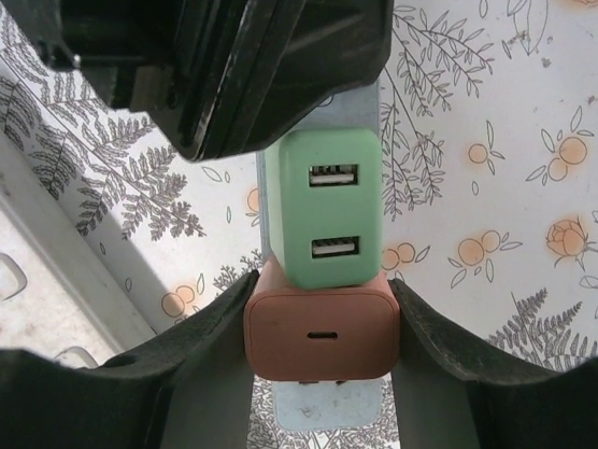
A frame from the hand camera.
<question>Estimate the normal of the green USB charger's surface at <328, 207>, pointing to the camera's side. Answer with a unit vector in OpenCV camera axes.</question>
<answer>(0.07, 0.20, -0.98)</answer>
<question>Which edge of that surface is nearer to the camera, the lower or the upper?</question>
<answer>upper</answer>
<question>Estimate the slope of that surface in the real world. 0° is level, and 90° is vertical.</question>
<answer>4 deg</answer>
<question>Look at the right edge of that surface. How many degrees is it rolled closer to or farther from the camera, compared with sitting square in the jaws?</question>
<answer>8 deg farther</answer>
